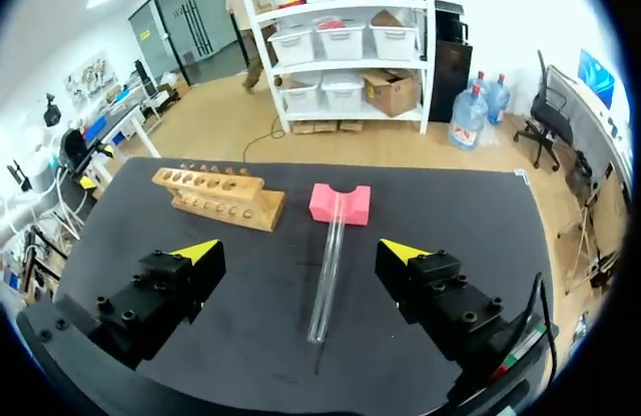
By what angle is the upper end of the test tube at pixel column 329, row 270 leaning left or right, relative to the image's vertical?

10° right.

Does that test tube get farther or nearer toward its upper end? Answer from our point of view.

Farther.

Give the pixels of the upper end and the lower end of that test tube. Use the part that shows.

column 340, row 195 and column 314, row 343

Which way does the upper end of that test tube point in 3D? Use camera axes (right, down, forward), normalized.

x=0.16, y=-0.89, z=0.44

